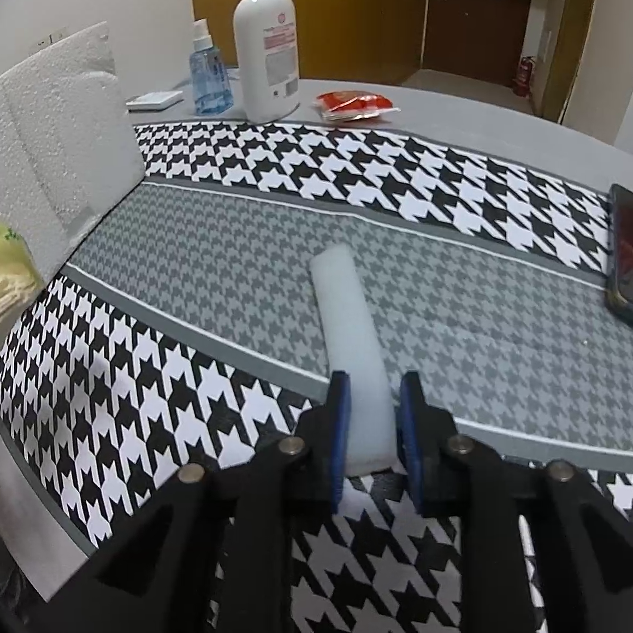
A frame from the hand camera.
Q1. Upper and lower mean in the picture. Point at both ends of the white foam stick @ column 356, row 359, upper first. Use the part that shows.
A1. column 329, row 247 and column 385, row 470

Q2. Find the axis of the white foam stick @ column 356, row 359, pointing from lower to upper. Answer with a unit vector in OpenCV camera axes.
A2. [-0.14, -0.79, 0.60]

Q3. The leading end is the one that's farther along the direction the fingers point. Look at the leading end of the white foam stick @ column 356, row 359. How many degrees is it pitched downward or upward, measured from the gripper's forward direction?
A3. 36 deg up.

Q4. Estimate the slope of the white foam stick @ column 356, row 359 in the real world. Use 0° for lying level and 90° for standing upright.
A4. 2 deg.

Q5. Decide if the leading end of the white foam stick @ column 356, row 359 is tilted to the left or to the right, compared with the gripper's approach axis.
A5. Left.

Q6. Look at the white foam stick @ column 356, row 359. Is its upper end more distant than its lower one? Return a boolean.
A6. True

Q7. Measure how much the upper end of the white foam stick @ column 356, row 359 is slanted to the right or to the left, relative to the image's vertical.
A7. 14 deg left.

